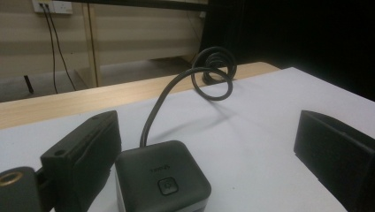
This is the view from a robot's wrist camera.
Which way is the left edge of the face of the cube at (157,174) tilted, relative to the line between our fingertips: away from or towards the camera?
towards
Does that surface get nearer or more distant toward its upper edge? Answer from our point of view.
more distant
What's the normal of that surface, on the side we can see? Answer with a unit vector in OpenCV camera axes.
[0.15, -0.83, -0.55]
